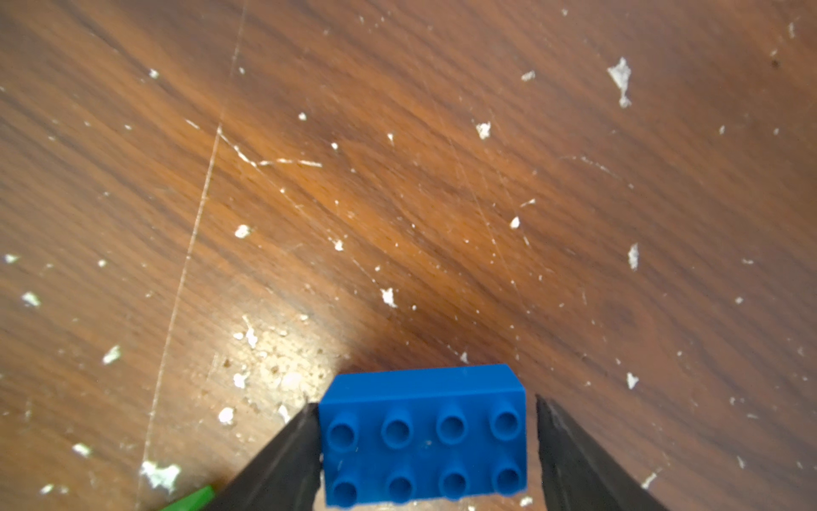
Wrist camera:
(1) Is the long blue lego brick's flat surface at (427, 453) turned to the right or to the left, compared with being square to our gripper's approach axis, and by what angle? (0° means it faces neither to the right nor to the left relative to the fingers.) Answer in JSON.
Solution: {"direction": "right", "degrees": 3}
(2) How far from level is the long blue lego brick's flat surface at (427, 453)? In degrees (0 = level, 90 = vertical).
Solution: 6°
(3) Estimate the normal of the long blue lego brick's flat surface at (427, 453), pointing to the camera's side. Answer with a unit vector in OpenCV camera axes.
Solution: (-0.01, -0.08, -1.00)
